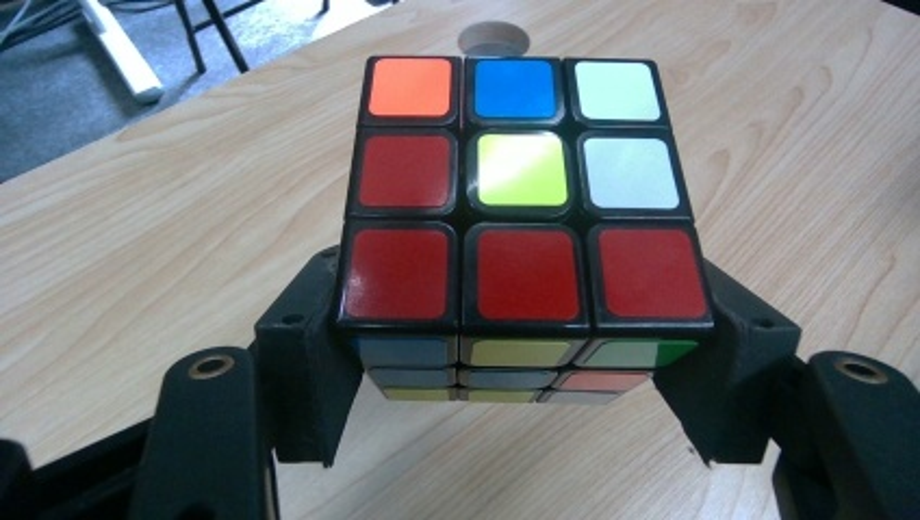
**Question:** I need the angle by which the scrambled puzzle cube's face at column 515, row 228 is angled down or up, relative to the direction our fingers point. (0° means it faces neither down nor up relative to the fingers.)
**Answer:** 41 degrees up

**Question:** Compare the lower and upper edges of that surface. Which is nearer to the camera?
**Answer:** the lower edge

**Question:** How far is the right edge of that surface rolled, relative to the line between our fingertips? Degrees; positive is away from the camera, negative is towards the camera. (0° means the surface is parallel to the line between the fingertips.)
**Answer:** 0

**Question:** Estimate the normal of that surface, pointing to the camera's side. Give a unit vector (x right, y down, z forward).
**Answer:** [0.01, -0.39, -0.92]

